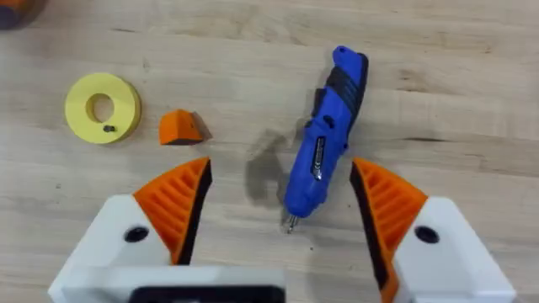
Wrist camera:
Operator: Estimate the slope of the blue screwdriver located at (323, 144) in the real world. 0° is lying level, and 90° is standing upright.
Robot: 3 deg
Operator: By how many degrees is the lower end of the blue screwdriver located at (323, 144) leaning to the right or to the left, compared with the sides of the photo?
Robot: 21 deg to the left
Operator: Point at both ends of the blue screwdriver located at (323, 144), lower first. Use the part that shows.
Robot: (289, 233) and (359, 51)
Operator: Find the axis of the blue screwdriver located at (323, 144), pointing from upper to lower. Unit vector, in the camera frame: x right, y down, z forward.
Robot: [-0.36, 0.93, -0.01]
